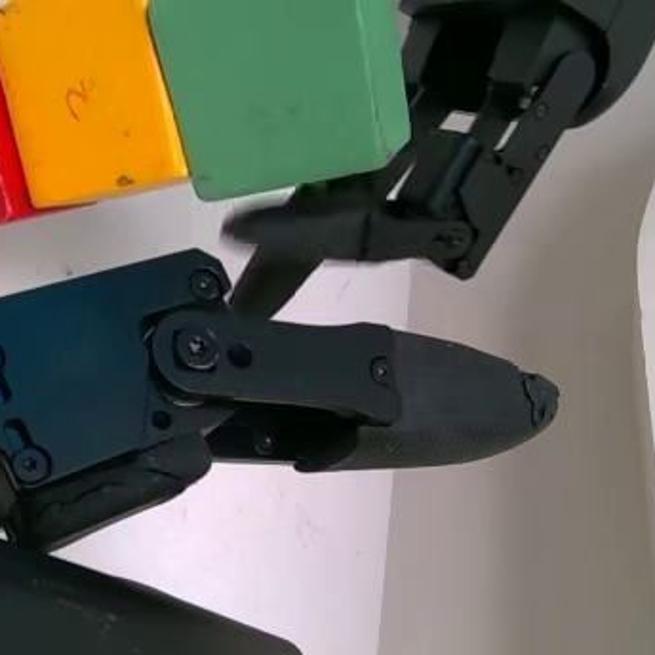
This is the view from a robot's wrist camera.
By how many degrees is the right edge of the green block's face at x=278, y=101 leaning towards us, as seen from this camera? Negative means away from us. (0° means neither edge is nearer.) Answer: 16
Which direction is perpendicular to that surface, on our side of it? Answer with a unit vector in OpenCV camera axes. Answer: (-0.22, 0.36, -0.90)
